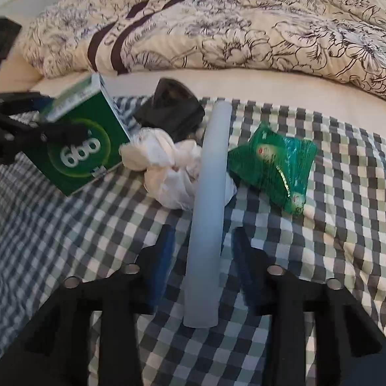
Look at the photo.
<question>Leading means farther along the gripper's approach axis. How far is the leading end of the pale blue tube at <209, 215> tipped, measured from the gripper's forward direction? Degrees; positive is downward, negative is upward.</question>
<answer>-45</answer>
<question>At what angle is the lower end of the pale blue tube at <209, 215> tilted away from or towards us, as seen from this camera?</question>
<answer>29° towards</answer>
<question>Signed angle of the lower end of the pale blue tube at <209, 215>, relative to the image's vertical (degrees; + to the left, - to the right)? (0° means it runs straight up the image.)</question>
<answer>6</answer>
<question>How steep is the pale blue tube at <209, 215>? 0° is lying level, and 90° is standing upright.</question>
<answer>5°</answer>
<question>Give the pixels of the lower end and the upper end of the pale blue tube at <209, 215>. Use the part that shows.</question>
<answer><196, 328> and <220, 100></answer>
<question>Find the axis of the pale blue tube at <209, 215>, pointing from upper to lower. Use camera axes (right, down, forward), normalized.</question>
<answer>x=-0.13, y=0.89, z=-0.44</answer>
